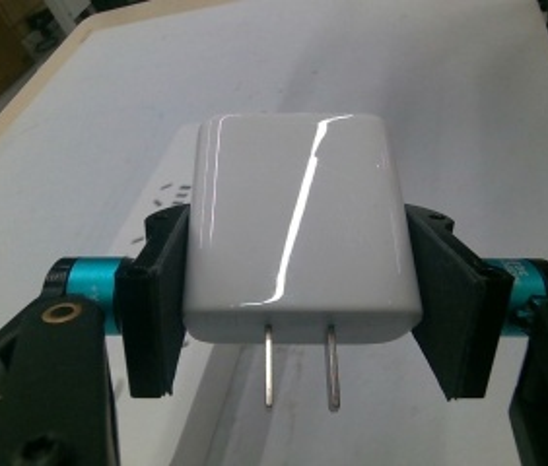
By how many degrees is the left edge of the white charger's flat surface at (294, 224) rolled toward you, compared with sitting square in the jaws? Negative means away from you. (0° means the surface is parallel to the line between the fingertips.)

-3

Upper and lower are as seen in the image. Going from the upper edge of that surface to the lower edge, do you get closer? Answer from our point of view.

Yes

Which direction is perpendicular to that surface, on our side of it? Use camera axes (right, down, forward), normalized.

(-0.02, -0.46, -0.89)

